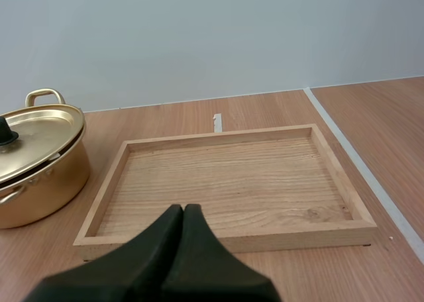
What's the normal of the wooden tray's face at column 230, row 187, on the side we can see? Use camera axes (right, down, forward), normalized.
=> (-0.12, -0.78, -0.61)
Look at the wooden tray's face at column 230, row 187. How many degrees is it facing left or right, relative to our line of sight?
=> left by 6°
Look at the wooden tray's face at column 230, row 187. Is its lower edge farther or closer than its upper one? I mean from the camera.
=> closer
